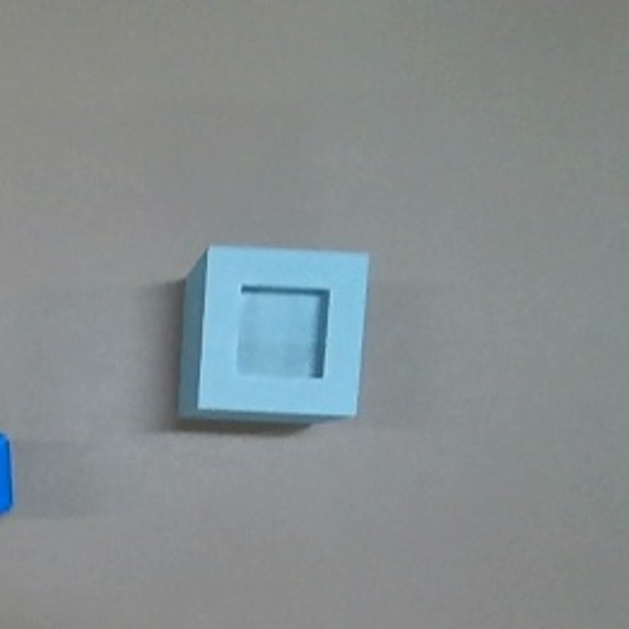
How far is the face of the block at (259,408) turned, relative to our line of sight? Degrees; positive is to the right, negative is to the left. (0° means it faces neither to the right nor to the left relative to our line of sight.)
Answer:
13
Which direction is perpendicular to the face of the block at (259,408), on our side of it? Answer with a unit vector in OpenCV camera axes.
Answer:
x=0.27, y=-0.17, z=-0.95
